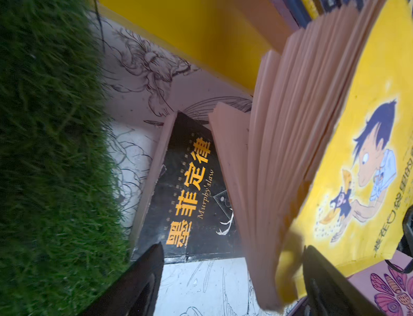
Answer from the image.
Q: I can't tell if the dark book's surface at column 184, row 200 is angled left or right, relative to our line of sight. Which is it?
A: Right
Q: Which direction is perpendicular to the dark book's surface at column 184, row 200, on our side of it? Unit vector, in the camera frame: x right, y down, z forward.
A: x=0.65, y=0.05, z=-0.76
